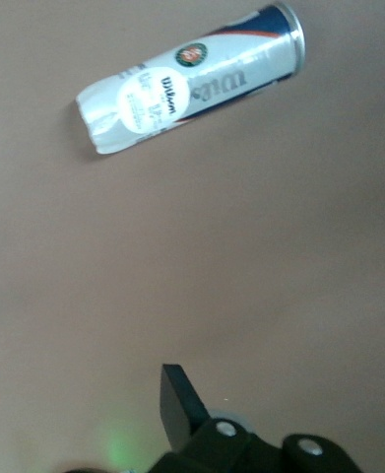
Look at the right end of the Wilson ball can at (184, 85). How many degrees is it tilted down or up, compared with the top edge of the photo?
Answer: up by 26 degrees
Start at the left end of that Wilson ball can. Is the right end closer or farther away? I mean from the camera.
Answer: farther away
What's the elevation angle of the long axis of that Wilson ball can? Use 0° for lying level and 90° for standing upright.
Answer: 0 degrees
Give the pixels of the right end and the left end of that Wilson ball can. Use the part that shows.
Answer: (302, 28) and (88, 132)
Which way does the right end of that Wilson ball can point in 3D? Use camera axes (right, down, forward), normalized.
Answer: (0.91, -0.39, 0.10)
